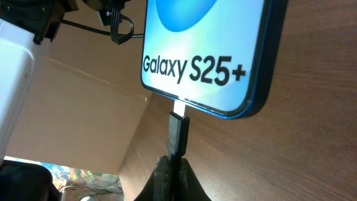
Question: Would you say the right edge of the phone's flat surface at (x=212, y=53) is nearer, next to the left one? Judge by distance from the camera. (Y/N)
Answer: Y

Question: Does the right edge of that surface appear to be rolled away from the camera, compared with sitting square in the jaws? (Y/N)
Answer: N

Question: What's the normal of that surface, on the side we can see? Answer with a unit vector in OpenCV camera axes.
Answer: (-0.76, -0.04, -0.64)

